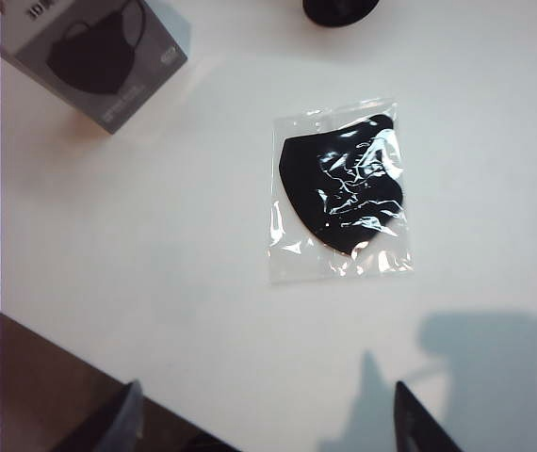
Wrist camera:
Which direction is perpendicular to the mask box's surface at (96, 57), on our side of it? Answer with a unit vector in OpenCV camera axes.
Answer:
[0.68, 0.62, -0.40]
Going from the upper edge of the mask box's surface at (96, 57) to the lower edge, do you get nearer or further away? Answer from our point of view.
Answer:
further away
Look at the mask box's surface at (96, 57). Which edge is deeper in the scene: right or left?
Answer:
right
